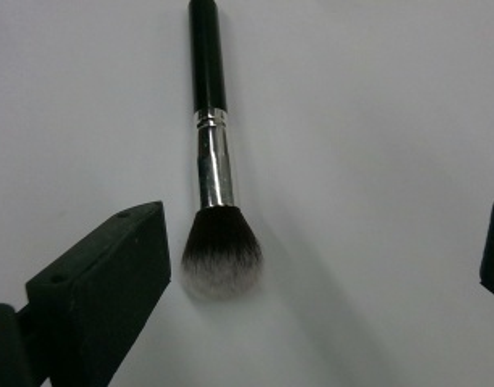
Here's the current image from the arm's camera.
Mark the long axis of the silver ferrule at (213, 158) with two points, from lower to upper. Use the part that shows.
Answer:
(217, 206) and (209, 109)
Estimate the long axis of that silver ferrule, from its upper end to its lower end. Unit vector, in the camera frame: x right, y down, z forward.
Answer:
(0.11, 0.93, -0.35)
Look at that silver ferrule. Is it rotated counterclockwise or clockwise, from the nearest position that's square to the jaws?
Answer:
counterclockwise
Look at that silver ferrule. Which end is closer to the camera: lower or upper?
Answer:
lower
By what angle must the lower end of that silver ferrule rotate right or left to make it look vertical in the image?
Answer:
turn it left by 5°
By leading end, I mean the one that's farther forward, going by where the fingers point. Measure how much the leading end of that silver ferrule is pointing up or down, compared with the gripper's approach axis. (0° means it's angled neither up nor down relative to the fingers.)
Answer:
up by 52°
